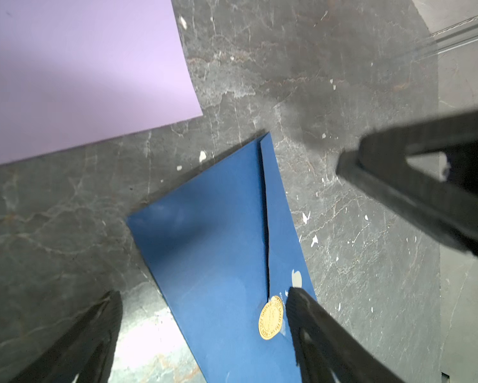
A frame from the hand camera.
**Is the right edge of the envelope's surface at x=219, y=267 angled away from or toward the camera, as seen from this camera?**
away from the camera

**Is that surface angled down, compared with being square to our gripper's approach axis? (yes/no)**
no

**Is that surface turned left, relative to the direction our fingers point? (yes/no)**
no

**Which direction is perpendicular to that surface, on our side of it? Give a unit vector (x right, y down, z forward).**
x=0.68, y=0.02, z=-0.73

